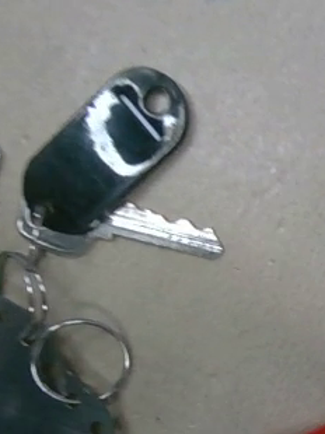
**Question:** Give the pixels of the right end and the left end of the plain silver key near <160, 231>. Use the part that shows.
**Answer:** <224, 247> and <91, 214>

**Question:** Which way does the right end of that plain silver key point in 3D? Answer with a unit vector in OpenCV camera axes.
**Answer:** x=0.89, y=0.20, z=-0.40

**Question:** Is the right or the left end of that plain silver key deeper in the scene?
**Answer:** left

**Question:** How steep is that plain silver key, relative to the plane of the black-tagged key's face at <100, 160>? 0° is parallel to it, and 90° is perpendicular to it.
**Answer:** 0 degrees

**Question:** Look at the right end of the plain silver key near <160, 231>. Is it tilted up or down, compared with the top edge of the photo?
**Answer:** down

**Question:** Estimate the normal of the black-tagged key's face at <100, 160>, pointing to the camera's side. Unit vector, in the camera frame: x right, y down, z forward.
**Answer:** x=-0.40, y=-0.08, z=-0.91

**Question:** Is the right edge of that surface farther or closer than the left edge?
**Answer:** closer

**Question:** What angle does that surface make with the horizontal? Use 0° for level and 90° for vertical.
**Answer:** 2 degrees

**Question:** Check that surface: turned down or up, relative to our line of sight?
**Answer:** up

